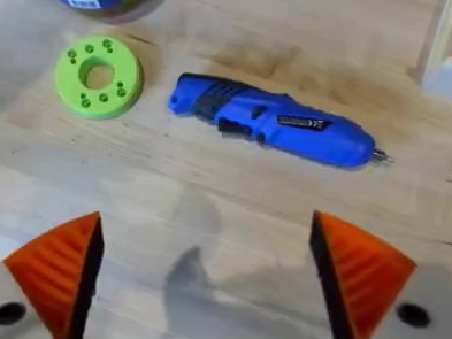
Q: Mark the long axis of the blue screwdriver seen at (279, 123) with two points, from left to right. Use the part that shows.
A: (174, 85) and (390, 163)
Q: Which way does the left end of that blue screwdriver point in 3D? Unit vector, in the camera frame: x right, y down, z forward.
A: (-0.92, -0.36, 0.13)
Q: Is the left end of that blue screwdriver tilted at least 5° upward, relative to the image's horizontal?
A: yes
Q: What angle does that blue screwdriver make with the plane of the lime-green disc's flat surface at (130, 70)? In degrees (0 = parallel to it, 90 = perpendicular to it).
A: 4°
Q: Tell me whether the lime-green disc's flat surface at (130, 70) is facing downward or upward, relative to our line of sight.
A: upward
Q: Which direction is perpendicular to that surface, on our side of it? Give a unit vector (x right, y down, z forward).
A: (0.02, -0.22, -0.98)
